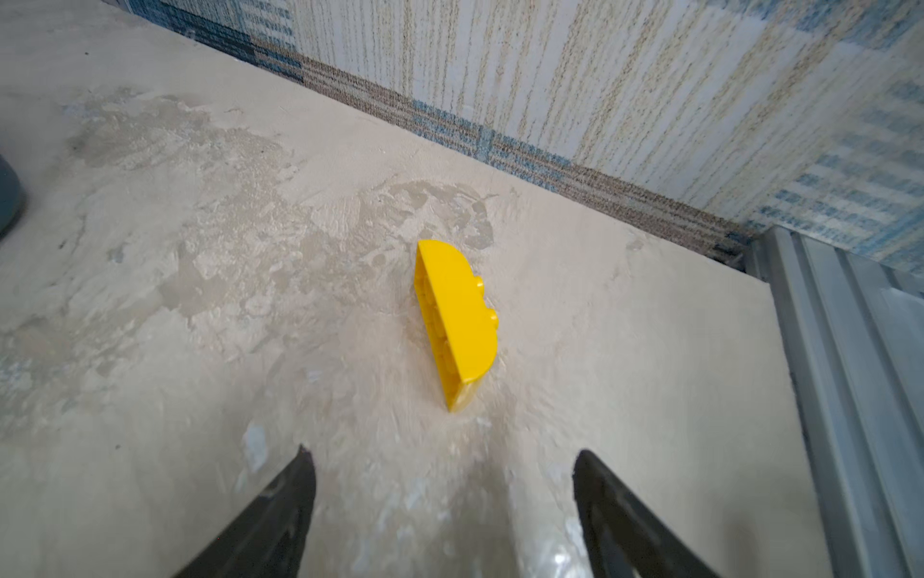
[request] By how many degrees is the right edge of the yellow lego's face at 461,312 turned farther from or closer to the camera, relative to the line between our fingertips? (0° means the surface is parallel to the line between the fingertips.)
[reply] farther by 6 degrees
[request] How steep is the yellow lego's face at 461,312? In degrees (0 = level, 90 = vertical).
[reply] 1 degree
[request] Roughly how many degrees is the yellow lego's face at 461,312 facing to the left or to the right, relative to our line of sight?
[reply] right by 10 degrees
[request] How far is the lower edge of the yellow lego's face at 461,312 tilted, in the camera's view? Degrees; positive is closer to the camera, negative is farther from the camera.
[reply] 32
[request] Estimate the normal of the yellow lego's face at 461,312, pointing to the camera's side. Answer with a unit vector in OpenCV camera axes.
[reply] x=0.15, y=-0.58, z=-0.80
